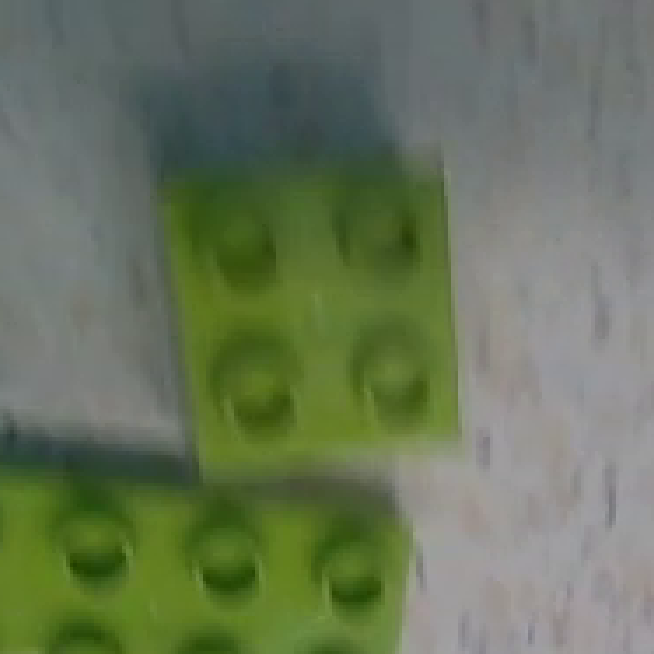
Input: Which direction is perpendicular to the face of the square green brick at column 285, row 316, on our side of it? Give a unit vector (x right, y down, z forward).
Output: (0.14, 0.03, -0.99)
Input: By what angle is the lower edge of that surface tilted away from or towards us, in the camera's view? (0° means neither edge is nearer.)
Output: 2° away from us
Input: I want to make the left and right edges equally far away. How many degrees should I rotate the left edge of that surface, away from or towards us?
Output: turn it 7° away from us
